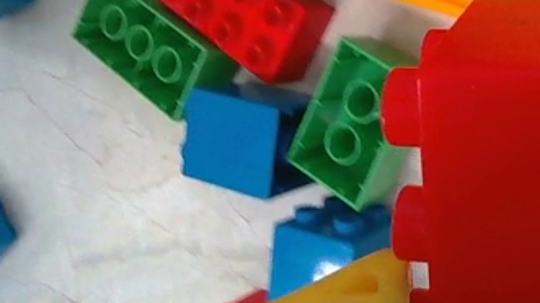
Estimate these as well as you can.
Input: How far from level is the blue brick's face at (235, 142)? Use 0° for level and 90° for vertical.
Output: 2 degrees
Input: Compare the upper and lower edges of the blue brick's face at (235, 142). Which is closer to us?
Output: The upper edge
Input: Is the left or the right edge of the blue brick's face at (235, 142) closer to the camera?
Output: The right edge
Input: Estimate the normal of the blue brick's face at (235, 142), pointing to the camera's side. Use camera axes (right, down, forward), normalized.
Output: [-0.64, 0.15, -0.76]
